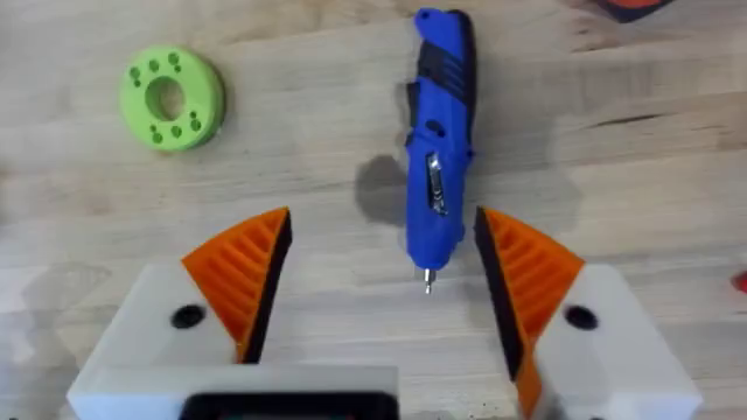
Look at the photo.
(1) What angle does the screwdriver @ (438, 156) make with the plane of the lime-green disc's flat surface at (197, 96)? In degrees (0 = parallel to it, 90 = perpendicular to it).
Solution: 3 degrees.
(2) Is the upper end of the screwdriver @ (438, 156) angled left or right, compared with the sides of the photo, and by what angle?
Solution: Right by 5 degrees.
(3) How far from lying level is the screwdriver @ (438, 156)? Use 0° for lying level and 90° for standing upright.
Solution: 2 degrees.
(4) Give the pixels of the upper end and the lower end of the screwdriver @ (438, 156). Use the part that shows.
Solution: (449, 8) and (427, 293)
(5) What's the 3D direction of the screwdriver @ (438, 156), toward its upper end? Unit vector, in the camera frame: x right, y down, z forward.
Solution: [0.06, -0.99, -0.14]
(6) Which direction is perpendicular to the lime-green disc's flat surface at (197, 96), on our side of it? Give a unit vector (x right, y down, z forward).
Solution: [-0.14, 0.18, -0.97]
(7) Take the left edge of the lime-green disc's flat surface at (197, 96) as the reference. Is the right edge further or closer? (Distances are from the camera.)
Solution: Closer.
